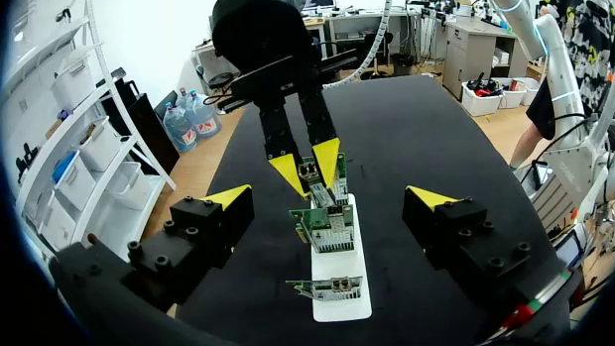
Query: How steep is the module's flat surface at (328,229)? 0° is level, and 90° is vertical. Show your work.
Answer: Normal (right, down, forward): x=-0.04, y=0.74, z=-0.67
Up: x=-0.18, y=-0.64, z=-0.75
Result: 88°
